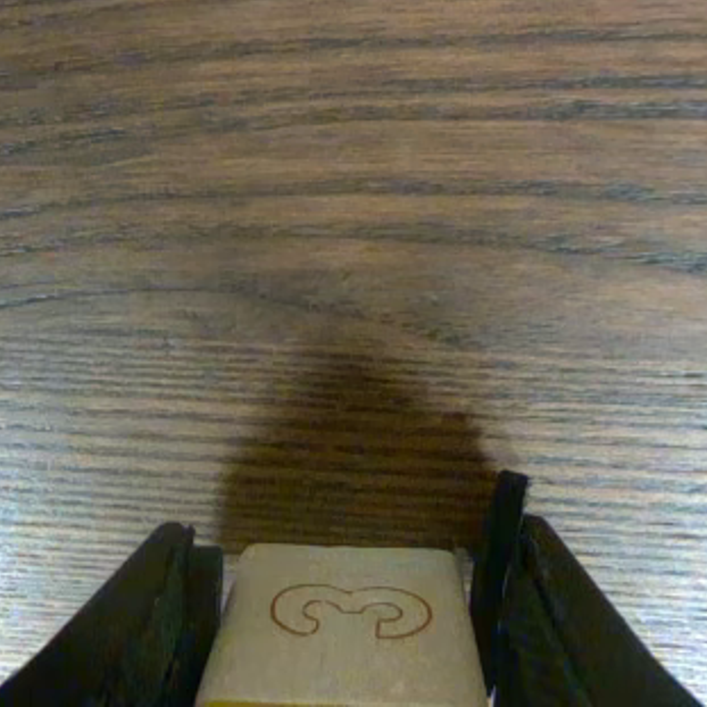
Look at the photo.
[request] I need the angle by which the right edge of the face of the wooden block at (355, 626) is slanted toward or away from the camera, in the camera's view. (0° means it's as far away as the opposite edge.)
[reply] away from the camera by 2°
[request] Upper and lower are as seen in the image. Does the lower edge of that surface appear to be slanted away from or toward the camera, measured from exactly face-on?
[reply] toward the camera
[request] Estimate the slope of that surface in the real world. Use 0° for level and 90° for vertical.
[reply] 87°
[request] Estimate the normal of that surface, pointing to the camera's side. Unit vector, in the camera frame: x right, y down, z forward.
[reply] [0.01, -0.95, -0.32]
